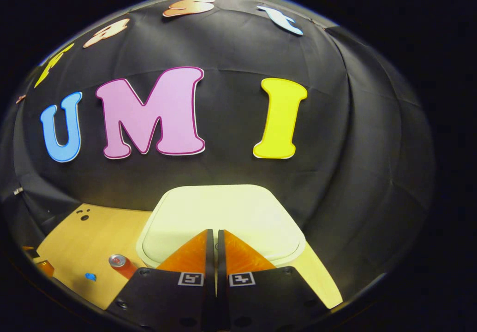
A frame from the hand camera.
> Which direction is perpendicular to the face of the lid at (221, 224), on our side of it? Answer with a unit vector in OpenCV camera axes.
(0.03, -0.96, -0.29)
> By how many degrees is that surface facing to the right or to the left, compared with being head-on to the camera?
0°
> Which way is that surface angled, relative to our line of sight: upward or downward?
up
